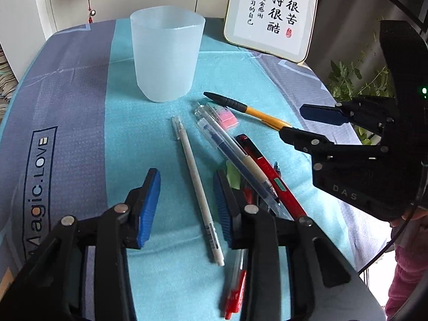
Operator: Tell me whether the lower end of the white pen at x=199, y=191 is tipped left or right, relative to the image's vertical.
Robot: right
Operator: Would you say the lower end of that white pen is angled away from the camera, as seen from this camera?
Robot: no
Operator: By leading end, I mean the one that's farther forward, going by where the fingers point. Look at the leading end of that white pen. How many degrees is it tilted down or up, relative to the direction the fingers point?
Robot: up by 40 deg
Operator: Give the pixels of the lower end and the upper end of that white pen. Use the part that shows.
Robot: x=221, y=266 and x=177, y=115
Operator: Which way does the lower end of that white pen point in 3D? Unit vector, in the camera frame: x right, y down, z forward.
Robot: (0.31, 0.88, -0.36)
